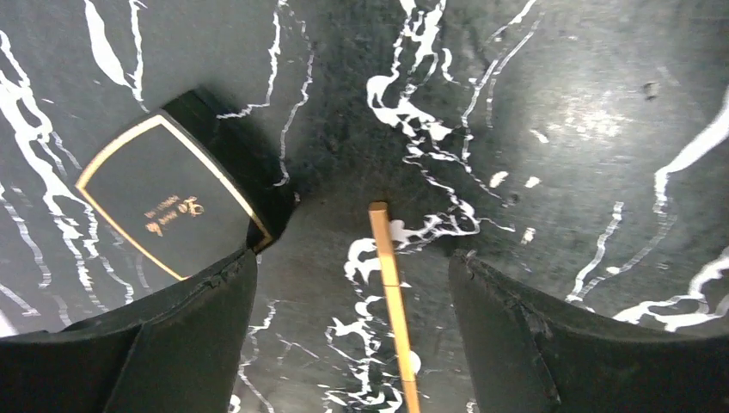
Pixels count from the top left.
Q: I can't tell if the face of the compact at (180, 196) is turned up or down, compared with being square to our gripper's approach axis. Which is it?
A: Up
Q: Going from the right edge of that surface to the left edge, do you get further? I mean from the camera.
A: Yes
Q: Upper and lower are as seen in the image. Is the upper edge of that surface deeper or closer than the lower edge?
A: Closer
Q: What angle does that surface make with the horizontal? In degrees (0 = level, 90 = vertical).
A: 1 degree
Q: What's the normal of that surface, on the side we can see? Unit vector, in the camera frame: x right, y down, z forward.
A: (-0.16, 0.55, -0.82)
